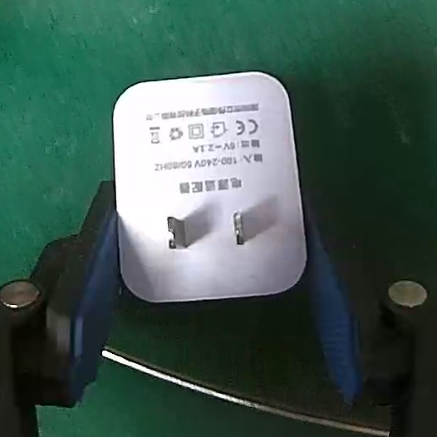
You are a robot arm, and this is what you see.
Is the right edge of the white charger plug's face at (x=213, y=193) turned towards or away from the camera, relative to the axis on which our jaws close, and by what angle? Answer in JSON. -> {"direction": "towards", "degrees": 4}
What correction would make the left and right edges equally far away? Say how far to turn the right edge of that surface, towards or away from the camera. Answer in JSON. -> {"turn": "away", "degrees": 4}
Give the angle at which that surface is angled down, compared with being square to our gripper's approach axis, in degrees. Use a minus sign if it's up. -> -34
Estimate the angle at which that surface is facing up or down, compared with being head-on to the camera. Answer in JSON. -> {"direction": "up", "degrees": 4}
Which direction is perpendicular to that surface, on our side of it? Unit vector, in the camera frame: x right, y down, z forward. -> x=-0.06, y=-0.03, z=-1.00
